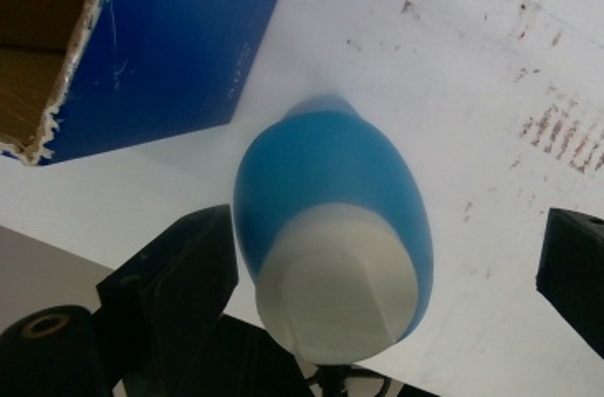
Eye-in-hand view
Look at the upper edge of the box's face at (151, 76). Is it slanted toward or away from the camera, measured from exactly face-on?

toward

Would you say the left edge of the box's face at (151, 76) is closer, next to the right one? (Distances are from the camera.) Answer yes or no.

yes

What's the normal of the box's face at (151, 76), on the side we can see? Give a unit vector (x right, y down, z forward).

[0.90, 0.43, 0.05]

